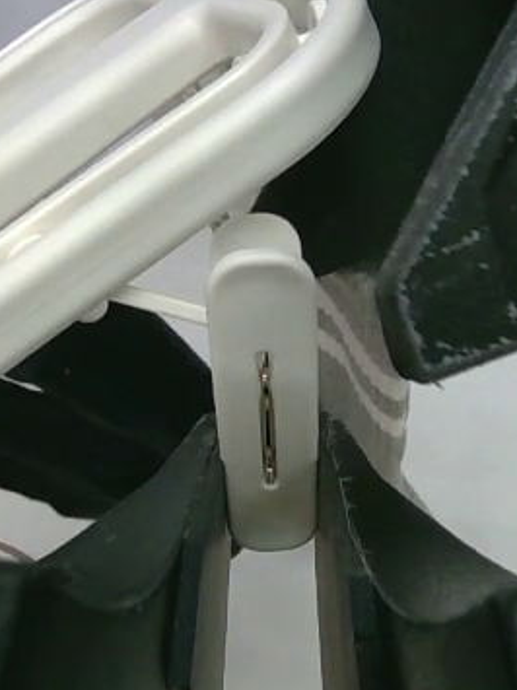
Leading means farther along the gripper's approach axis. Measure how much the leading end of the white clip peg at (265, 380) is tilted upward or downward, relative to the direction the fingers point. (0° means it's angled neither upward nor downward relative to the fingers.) upward by 65 degrees
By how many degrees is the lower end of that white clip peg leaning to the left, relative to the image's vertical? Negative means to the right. -3
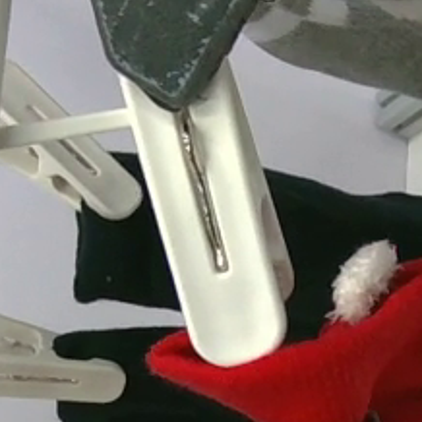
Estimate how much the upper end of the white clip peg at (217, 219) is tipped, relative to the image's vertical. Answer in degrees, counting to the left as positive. 11
